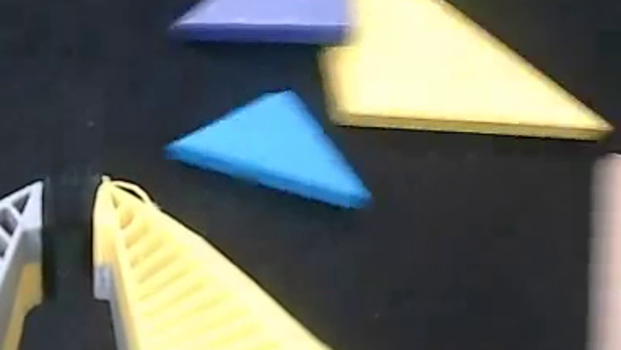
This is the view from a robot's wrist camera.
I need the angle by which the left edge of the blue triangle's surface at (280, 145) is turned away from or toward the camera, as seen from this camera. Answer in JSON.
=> {"direction": "toward", "degrees": 17}
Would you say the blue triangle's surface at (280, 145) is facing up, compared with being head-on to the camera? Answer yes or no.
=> yes
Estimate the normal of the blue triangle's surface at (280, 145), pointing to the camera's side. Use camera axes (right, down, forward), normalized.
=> (0.31, -0.32, -0.90)
